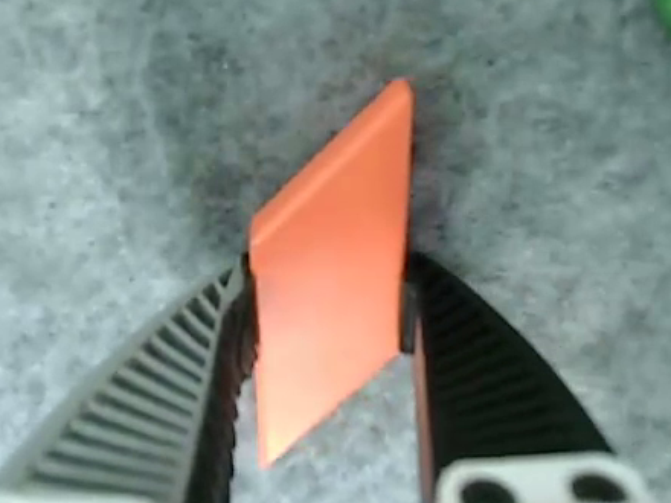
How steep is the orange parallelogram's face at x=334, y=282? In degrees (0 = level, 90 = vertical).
6 degrees.
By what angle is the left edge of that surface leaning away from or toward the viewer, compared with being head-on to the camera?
1 degree toward the viewer.
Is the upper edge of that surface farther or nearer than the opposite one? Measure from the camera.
Nearer.
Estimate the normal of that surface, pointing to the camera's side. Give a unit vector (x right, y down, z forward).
[0.02, 0.55, -0.83]
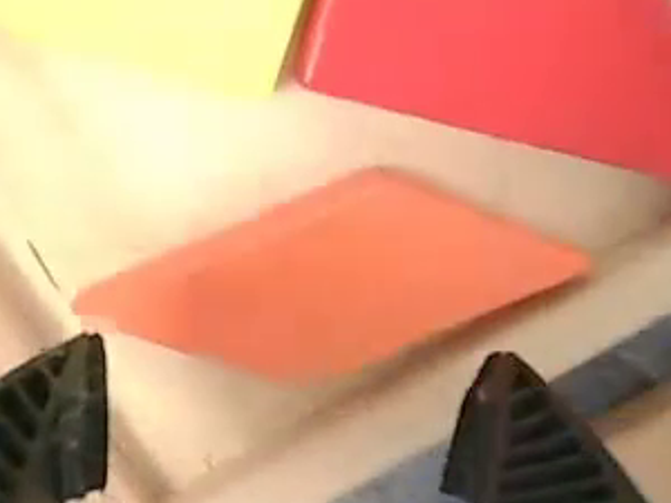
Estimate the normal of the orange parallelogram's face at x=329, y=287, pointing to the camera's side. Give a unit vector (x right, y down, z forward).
[0.20, 0.32, -0.92]
